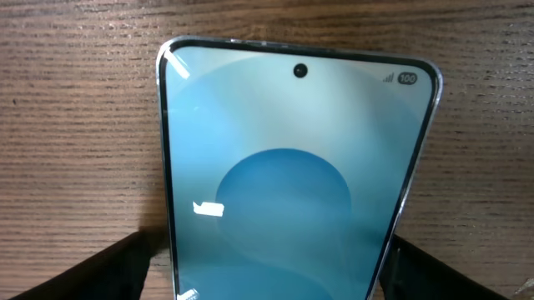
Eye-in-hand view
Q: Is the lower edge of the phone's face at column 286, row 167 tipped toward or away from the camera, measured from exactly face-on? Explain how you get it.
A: Normal (right, down, forward): x=0.01, y=0.36, z=-0.93
Result: away
